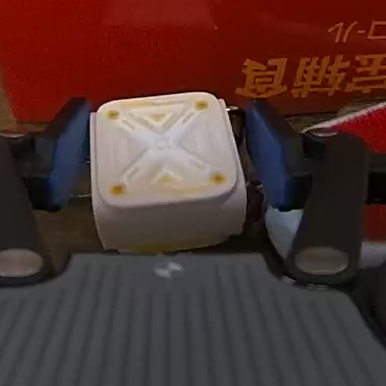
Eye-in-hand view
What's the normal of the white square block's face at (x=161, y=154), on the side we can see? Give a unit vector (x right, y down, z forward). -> x=0.04, y=-0.47, z=-0.88
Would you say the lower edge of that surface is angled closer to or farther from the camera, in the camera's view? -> Closer to the camera
